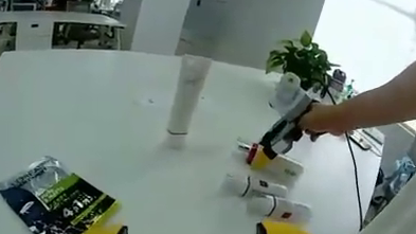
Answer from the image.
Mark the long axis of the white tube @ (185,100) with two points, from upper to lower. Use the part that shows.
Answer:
(199,55) and (172,145)
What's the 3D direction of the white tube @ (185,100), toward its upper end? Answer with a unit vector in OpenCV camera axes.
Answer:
x=0.31, y=-0.87, z=-0.37
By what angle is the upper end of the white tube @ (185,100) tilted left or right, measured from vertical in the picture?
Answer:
17 deg right.
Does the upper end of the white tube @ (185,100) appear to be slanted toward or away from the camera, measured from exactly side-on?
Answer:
Toward the camera.
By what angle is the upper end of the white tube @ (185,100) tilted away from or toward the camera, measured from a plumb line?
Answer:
2 deg away from the camera.
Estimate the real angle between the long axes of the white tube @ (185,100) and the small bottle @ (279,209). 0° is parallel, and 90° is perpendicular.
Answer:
85 deg.
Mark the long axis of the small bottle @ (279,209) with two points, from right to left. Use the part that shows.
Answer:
(311,215) and (247,203)
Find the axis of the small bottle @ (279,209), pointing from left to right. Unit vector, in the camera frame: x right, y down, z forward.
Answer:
x=0.97, y=0.26, z=-0.03
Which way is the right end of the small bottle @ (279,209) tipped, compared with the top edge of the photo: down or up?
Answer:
Down.
